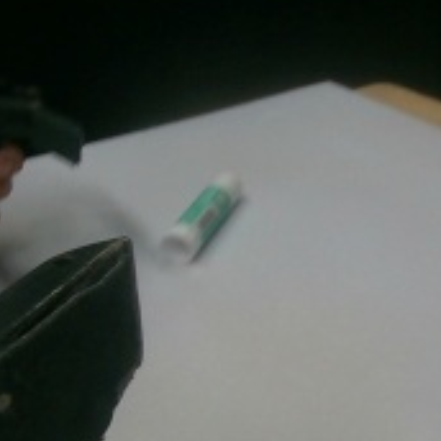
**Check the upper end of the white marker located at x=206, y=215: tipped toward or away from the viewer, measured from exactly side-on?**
away from the viewer

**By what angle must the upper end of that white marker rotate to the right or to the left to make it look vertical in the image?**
turn it to the left by 40 degrees

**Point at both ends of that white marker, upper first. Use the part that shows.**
x=236, y=178 and x=174, y=252

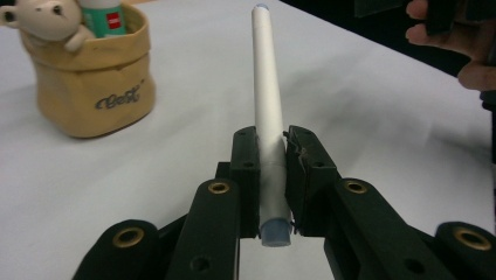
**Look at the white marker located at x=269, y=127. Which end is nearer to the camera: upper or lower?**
the lower end

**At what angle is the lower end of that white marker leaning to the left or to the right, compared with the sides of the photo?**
to the right by 4 degrees

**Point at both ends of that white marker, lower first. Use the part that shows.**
x=276, y=246 and x=261, y=3

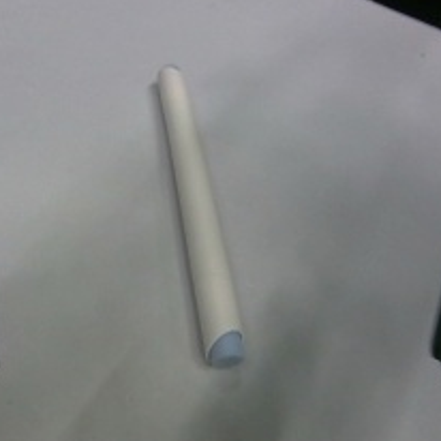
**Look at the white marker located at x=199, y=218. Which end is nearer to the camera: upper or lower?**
the lower end

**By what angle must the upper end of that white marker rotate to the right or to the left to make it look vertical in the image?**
turn it to the right by 11 degrees

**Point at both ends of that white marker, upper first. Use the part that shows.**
x=169, y=66 and x=229, y=365

